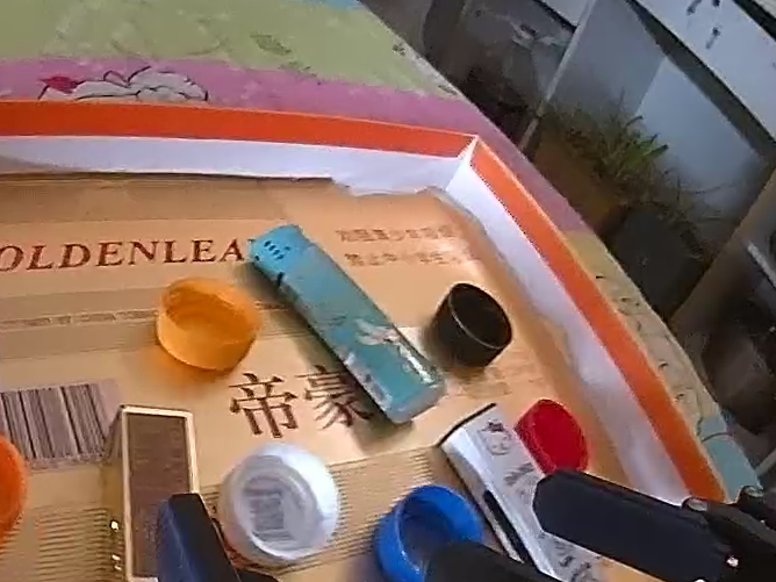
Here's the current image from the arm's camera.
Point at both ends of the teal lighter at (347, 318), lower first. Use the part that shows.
(427, 411) and (263, 229)
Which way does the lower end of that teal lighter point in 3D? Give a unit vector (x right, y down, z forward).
x=0.65, y=0.65, z=-0.40
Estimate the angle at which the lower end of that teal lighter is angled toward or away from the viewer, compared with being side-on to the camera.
toward the viewer by 25°
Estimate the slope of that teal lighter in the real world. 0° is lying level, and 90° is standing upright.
3°
